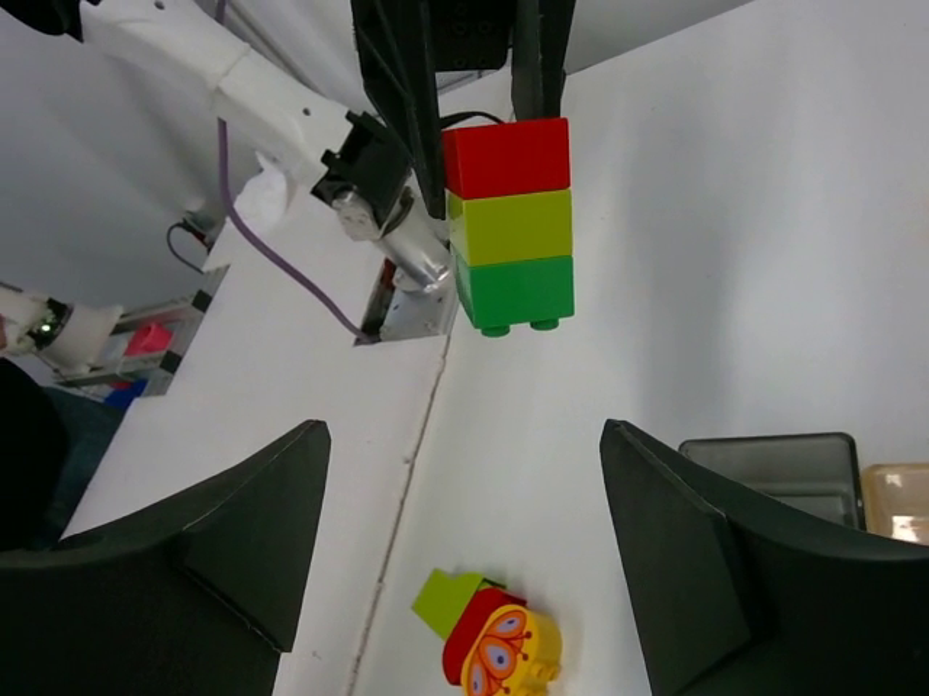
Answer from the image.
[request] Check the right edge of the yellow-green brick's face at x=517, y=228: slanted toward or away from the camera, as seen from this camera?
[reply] Away.
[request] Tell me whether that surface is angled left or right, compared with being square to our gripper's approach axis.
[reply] Right.
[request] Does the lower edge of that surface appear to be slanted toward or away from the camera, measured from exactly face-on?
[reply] Away.
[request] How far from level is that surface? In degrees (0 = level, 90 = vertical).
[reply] 66°.
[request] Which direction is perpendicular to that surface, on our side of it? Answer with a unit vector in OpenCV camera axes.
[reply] (0.12, 0.34, -0.93)
